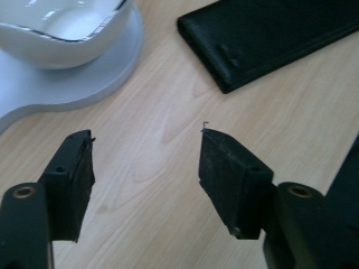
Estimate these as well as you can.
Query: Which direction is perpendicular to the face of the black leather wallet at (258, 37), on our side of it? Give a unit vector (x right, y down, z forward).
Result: (0.15, -0.32, -0.93)
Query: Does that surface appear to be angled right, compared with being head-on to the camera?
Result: yes
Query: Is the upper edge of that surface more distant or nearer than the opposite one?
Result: more distant
